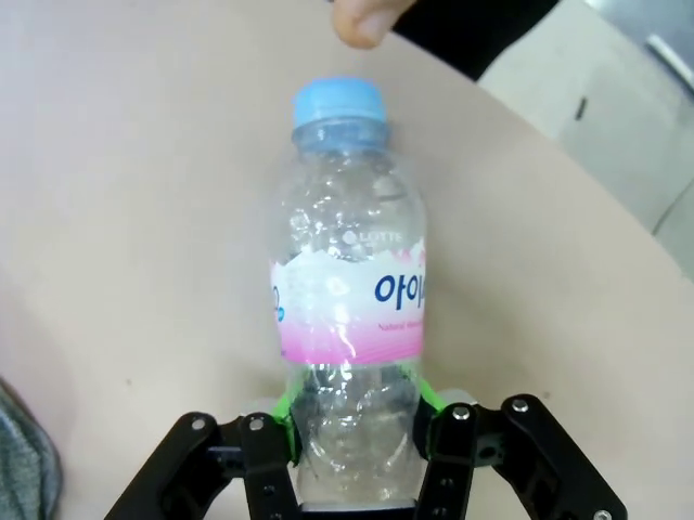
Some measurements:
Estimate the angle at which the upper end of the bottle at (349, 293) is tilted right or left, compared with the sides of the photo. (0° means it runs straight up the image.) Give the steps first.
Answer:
Ends: upper (342, 78); lower (356, 508)
Result: 2 degrees left.
